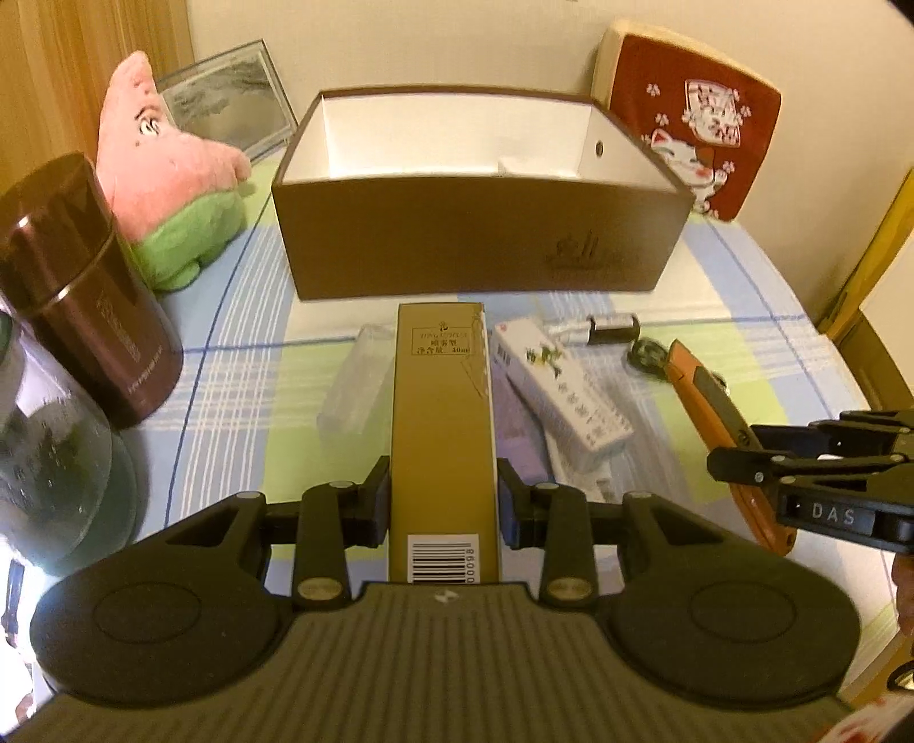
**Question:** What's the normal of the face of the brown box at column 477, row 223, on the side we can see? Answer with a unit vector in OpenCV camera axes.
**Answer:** (0.11, 0.83, -0.55)

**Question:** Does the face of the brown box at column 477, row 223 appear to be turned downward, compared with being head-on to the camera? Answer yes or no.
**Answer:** Yes.

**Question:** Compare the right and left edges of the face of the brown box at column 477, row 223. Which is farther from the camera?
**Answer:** Right.

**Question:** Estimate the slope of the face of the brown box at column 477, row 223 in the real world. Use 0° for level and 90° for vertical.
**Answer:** 88 degrees.

